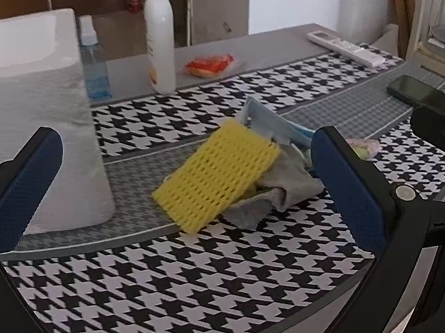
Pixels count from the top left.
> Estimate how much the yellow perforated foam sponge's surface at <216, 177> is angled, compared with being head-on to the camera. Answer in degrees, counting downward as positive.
-31
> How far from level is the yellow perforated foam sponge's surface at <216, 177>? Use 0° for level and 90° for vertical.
20°
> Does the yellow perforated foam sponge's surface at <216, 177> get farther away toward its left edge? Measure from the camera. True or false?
true
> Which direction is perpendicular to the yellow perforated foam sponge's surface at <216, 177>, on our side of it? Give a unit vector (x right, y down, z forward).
(-0.25, -0.53, -0.81)
